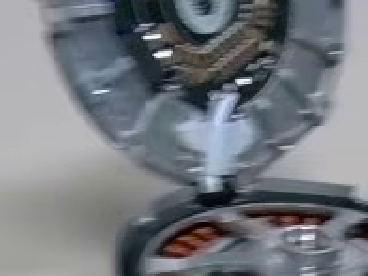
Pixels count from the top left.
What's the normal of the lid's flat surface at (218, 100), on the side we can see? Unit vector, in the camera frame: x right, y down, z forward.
(0.45, -0.17, -0.88)
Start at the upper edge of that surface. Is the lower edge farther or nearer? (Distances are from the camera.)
Nearer
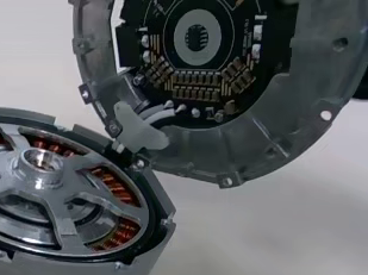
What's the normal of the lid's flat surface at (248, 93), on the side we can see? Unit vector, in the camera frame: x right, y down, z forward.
(-0.58, 0.16, -0.80)
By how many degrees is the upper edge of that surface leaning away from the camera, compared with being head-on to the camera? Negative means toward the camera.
-6
